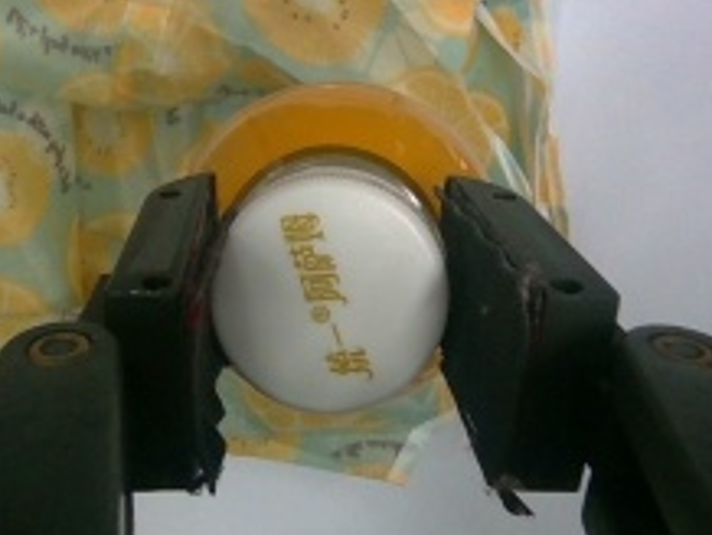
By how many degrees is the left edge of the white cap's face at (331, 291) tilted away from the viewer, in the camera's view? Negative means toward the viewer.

-1

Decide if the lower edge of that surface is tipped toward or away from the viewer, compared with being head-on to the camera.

away

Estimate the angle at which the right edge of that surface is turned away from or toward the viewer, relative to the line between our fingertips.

4° toward

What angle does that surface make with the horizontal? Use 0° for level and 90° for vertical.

8°

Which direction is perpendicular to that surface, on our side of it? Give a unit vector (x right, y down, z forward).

(0.06, 0.26, -0.96)

